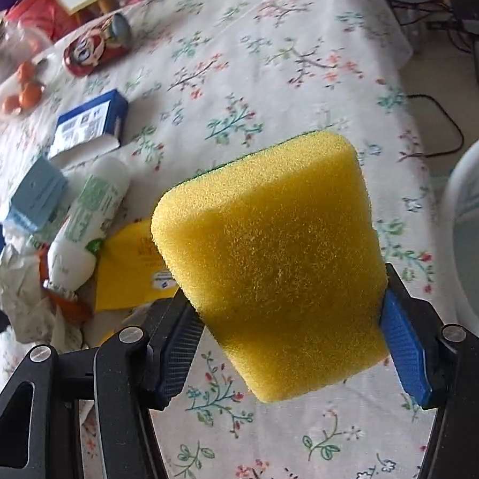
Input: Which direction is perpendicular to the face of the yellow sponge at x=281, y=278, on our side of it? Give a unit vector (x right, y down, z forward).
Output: [-0.01, 0.42, -0.91]
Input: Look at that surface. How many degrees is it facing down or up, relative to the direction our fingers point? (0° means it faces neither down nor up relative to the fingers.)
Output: Down by 1 deg.
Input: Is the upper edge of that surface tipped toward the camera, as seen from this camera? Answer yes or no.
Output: Yes.
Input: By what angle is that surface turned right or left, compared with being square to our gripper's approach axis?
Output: Right by 8 deg.
